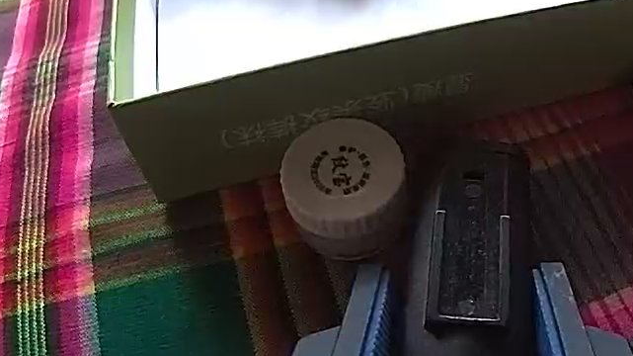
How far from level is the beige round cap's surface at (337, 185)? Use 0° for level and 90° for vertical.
6°
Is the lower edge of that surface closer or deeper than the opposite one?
Closer
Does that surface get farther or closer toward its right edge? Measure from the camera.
Closer
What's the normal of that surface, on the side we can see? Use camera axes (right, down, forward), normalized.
[-0.16, -0.48, -0.86]
